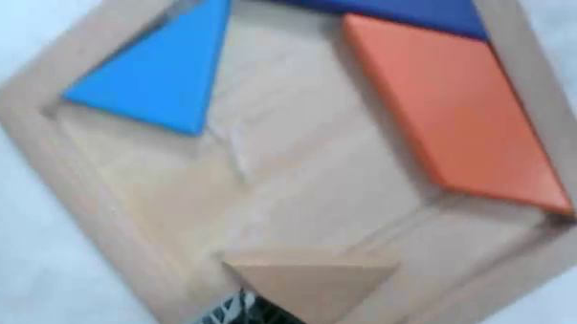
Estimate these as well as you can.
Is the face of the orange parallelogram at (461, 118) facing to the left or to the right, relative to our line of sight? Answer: right
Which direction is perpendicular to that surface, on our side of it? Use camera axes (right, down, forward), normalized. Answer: [0.07, 0.16, -0.98]
